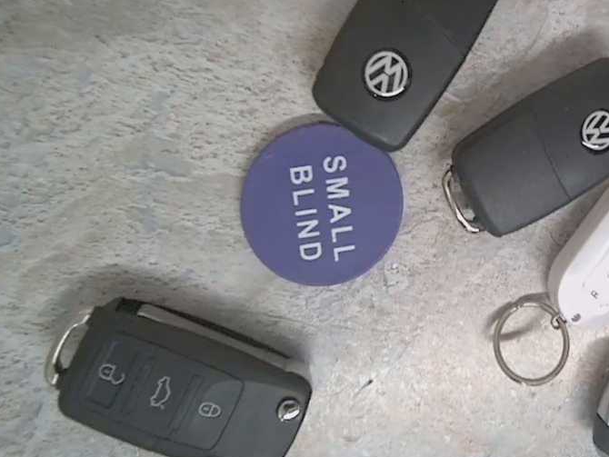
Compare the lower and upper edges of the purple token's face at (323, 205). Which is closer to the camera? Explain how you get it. Normal (right, down, forward): [-0.01, 0.31, -0.95]
Result: the upper edge
